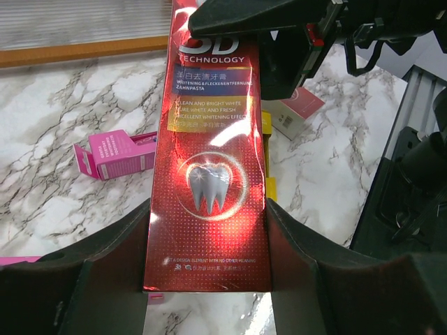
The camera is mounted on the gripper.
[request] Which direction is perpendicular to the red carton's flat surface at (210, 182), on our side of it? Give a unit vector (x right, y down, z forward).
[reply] [0.08, -0.40, -0.91]
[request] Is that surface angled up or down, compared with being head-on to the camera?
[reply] up
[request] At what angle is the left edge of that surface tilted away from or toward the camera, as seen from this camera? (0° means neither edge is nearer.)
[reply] toward by 2°
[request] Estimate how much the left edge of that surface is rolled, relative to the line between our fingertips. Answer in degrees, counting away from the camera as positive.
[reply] -5
